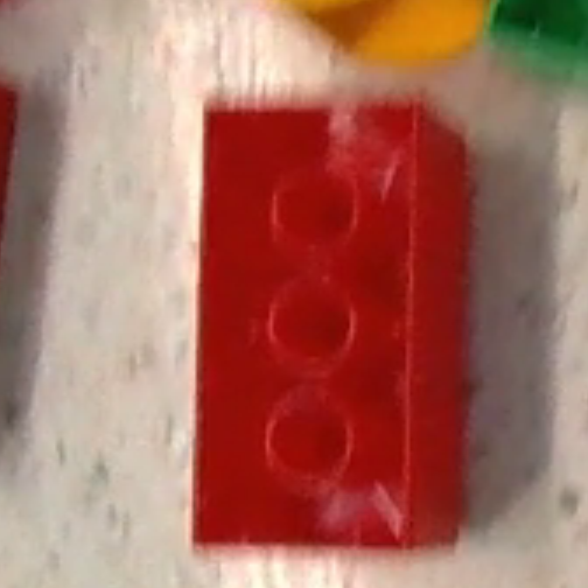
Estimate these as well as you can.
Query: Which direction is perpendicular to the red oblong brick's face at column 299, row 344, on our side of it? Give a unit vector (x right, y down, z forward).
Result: [-0.39, -0.15, -0.91]
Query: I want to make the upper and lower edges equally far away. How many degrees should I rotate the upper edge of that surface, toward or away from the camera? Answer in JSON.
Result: {"turn": "toward", "degrees": 8}
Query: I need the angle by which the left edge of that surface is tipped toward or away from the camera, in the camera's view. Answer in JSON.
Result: {"direction": "away", "degrees": 23}
